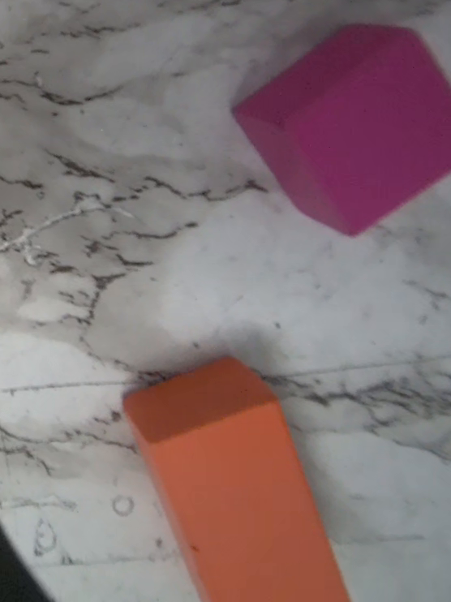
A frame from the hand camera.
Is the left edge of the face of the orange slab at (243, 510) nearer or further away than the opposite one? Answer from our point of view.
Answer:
nearer
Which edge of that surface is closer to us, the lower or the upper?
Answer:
upper
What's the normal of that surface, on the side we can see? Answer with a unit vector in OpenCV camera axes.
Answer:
x=0.50, y=0.44, z=-0.75
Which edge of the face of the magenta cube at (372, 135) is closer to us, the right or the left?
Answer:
left
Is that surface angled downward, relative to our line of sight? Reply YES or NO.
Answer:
YES
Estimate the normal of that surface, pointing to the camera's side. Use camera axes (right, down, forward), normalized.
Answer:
x=0.51, y=0.44, z=-0.73
